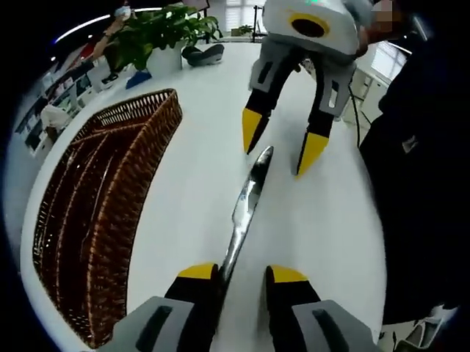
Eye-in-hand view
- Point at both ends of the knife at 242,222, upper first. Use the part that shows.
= 265,144 and 217,298
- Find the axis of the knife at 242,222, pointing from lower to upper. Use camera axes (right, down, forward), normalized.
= x=0.31, y=-0.82, z=0.49
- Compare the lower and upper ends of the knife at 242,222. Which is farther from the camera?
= upper
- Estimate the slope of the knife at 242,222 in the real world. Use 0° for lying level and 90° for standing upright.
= 3°
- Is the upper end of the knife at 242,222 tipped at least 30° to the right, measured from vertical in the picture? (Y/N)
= N
